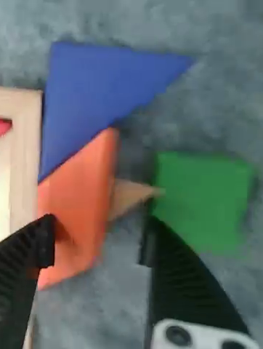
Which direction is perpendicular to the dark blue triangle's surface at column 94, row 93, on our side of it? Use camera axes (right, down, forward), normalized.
[0.17, 0.28, -0.94]
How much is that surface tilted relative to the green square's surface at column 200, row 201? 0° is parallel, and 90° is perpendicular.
2°.
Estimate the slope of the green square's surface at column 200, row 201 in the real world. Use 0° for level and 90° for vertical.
1°.
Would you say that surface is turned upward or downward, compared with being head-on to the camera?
Downward.
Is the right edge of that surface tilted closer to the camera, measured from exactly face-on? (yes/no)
No.
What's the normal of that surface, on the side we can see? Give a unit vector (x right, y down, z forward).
[0.20, 0.29, -0.93]
